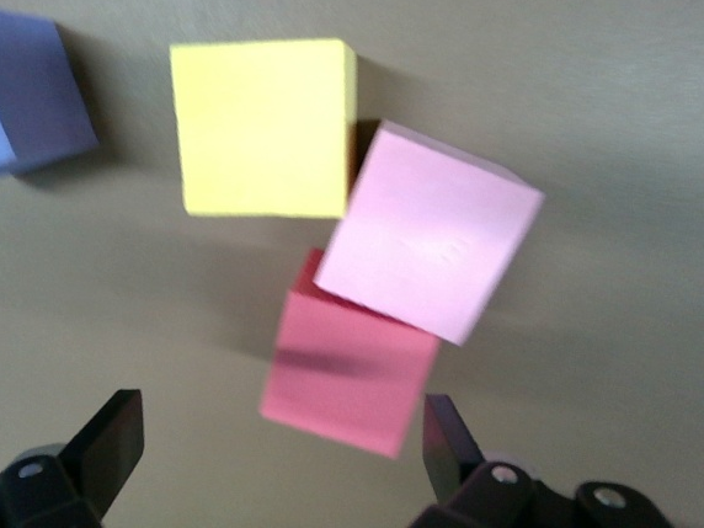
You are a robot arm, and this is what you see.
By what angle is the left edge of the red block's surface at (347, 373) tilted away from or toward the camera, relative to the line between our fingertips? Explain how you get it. Normal (right, down, forward): x=-0.06, y=0.34, z=-0.94
Line between the fingertips: x=1.00, y=-0.02, z=0.07
Result: 8 deg away
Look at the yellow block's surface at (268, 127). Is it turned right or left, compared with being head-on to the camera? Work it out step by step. Normal (right, down, forward): x=-0.08, y=0.33, z=-0.94
Result: left
